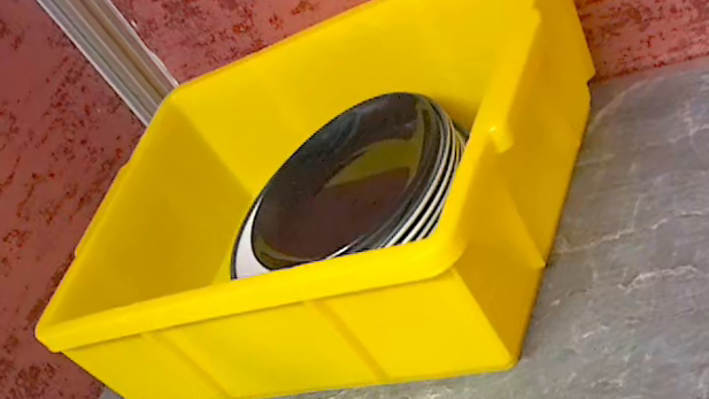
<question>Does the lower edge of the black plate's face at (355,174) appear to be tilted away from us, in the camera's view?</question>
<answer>No.</answer>
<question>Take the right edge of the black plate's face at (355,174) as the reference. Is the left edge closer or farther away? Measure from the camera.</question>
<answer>Farther away.</answer>
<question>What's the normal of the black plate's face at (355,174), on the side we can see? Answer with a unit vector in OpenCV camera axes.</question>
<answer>x=-0.54, y=-0.70, z=-0.47</answer>
